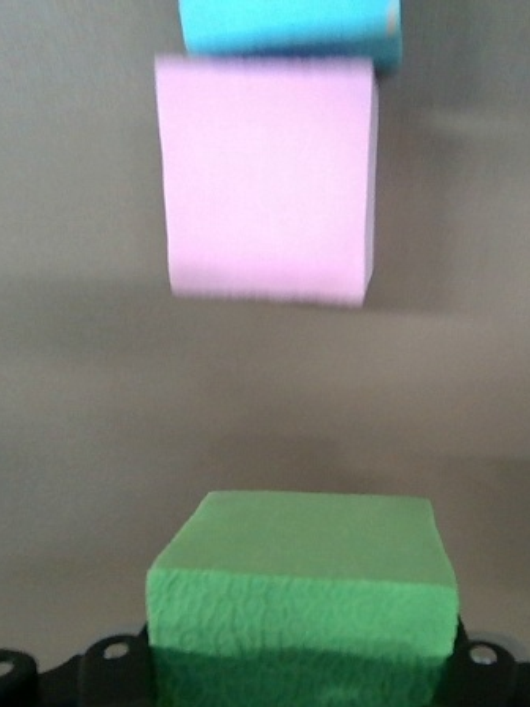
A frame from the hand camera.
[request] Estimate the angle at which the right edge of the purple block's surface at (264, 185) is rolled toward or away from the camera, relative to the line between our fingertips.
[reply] Toward by 4°.
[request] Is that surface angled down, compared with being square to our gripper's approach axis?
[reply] Yes.
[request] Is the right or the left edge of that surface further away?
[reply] Left.
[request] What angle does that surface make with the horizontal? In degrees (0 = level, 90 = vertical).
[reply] 1°.
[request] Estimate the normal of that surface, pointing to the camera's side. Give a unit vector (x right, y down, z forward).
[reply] x=-0.20, y=0.27, z=-0.94
